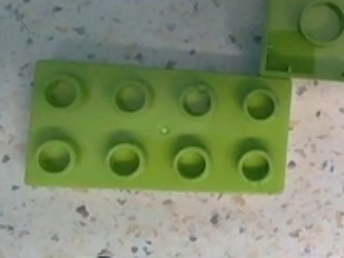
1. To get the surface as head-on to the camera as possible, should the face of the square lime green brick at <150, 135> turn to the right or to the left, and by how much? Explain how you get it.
Normal (right, down, forward): (-0.12, 0.06, -0.99)
Result: Turn it to the right by 8°
